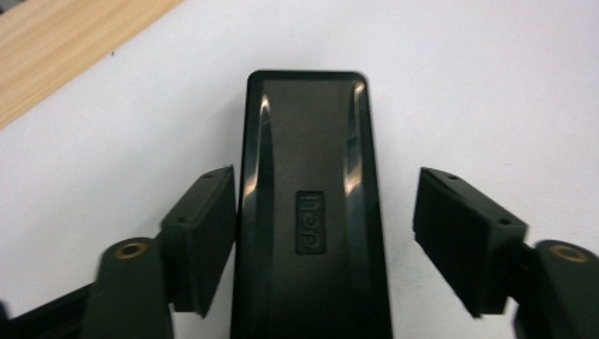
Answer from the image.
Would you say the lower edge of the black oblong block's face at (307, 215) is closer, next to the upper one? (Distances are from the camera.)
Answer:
Yes
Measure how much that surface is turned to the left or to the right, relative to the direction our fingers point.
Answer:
To the right by 2°
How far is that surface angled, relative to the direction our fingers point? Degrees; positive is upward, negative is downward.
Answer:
38
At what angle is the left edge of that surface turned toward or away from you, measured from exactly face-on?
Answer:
Toward me by 3°
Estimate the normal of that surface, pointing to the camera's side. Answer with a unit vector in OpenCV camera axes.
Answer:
x=0.03, y=-0.35, z=-0.93
